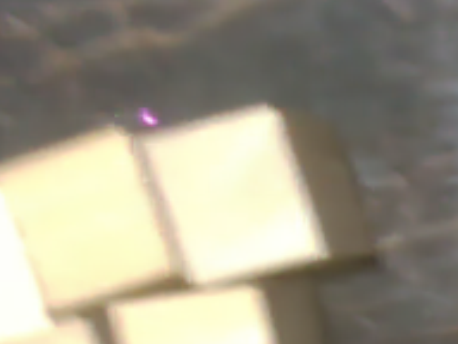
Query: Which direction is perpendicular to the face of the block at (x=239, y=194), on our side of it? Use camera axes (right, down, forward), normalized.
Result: x=-0.44, y=0.00, z=-0.90
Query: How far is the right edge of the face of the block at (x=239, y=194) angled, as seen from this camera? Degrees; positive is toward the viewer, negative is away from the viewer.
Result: 25
